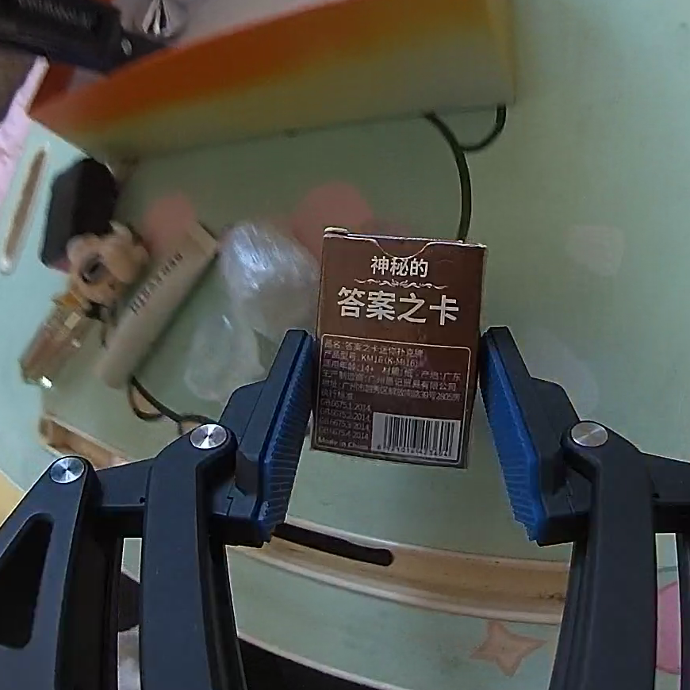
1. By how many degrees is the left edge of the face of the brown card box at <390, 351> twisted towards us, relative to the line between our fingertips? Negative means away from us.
-9
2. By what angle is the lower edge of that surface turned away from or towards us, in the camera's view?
6 degrees away
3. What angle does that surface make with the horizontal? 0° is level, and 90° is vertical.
17 degrees
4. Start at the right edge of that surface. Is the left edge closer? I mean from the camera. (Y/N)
N
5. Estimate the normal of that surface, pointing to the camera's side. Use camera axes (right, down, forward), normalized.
x=-0.26, y=0.09, z=-0.96
